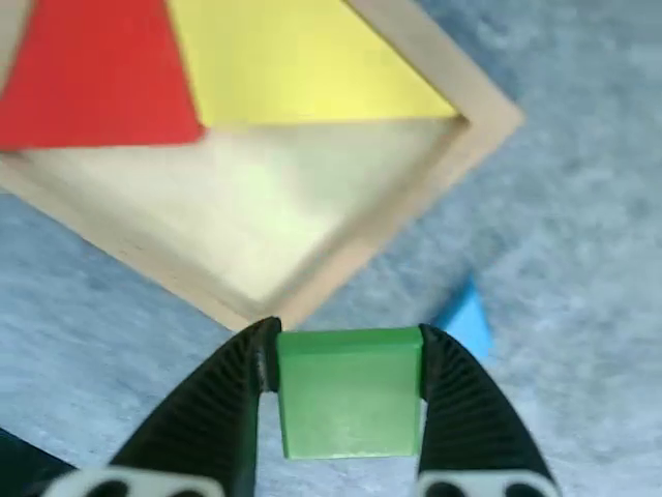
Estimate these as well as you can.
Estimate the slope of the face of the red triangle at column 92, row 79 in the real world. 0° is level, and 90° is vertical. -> 1 degree
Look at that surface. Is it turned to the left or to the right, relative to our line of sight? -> To the left
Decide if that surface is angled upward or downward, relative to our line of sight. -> Downward
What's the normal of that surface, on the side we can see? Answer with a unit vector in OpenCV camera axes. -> x=-0.13, y=0.55, z=-0.83
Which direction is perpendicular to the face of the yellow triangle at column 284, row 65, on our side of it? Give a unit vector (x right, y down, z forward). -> x=-0.11, y=0.56, z=-0.82
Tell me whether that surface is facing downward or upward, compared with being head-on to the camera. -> Downward
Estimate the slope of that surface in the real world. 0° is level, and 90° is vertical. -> 1 degree
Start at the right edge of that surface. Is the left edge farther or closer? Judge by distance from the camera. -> Farther
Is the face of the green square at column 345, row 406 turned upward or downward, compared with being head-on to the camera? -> Downward
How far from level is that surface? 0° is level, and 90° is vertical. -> 17 degrees
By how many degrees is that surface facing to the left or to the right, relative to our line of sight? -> To the left by 2 degrees
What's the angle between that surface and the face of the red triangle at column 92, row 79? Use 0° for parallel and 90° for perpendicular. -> 17 degrees
